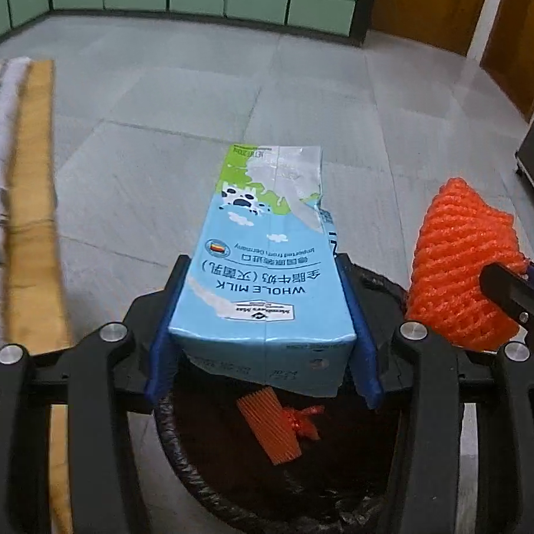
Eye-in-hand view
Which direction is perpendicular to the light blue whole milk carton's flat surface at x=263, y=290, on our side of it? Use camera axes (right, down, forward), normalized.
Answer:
[0.03, -0.77, -0.63]
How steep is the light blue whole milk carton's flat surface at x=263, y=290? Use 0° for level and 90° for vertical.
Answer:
17°
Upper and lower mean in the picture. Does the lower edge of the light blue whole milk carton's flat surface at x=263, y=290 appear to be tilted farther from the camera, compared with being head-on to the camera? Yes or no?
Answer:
no
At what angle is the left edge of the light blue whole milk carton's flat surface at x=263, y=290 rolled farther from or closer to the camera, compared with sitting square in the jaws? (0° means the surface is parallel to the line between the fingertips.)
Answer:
1° closer to the camera
